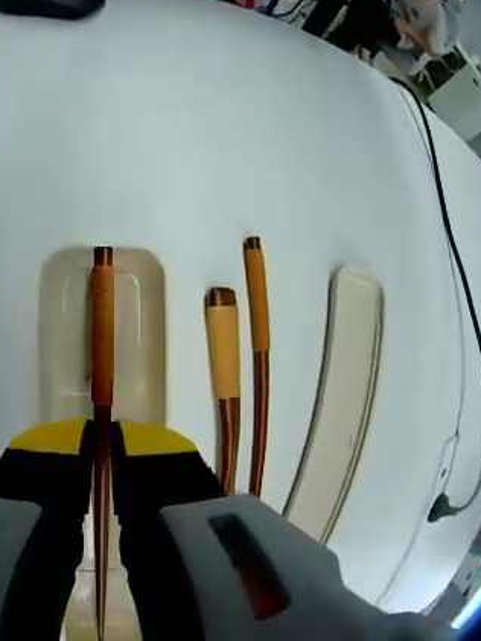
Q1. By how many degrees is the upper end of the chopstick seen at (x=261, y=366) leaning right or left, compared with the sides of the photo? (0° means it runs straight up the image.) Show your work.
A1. Ends: upper (x=251, y=237); lower (x=254, y=495)
Result: 1 deg left.

